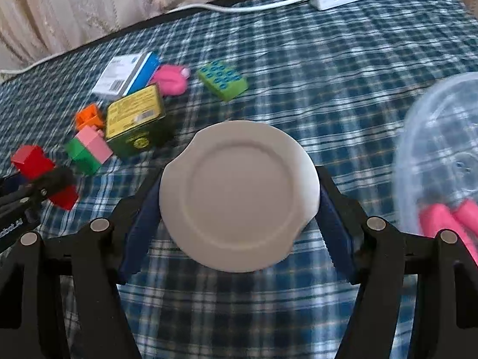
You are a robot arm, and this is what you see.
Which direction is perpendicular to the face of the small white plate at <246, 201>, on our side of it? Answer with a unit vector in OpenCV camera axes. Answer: x=-0.09, y=-0.31, z=-0.95
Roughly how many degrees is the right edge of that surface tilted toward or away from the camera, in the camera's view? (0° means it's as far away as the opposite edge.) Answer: 4 deg toward the camera
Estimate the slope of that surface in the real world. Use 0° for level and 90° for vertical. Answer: 15 deg
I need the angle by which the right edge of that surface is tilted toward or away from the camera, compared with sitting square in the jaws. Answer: 5 deg toward the camera
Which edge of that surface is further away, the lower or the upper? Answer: the upper edge
